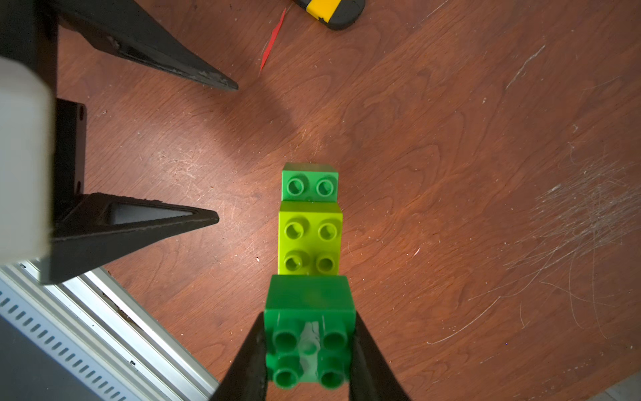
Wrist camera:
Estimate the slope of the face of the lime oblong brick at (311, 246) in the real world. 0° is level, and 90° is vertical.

6°

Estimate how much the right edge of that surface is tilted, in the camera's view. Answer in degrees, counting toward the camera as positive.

0

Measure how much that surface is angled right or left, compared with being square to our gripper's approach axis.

0°

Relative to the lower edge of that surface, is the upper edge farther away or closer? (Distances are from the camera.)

closer

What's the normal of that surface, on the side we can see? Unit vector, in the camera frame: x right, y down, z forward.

(0.03, 0.19, -0.98)

